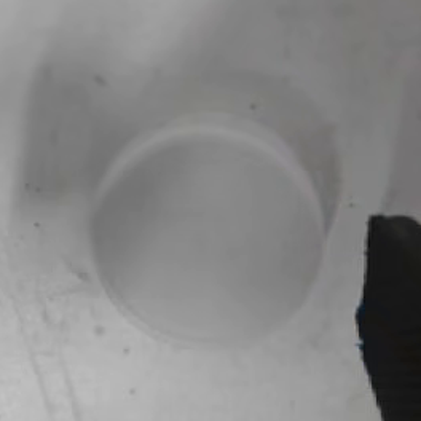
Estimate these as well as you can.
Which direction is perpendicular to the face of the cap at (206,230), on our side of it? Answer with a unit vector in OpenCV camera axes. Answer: (-0.04, 0.33, -0.94)
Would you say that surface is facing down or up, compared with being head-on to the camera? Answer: Down.
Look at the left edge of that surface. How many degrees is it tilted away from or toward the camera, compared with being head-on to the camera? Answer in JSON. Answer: {"direction": "away", "degrees": 3}
